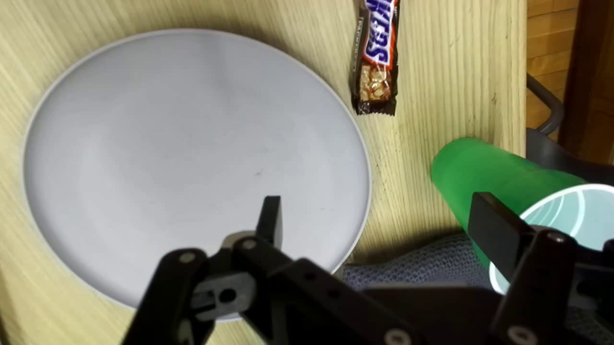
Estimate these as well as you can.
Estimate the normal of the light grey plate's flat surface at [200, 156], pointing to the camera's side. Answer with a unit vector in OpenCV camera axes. x=0.13, y=0.46, z=-0.88
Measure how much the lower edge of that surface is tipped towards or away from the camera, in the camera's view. Away from the camera by 25 degrees
